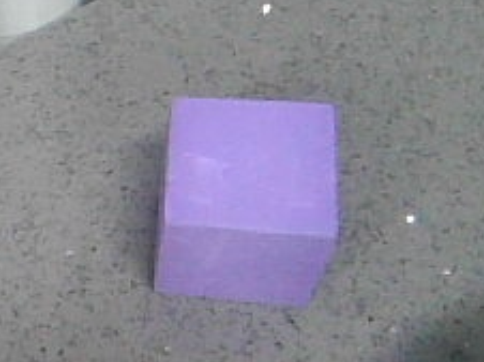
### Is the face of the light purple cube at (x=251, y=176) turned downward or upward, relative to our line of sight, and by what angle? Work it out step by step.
Normal (right, down, forward): [0.14, -0.52, -0.84]
Result: Upward by 32°

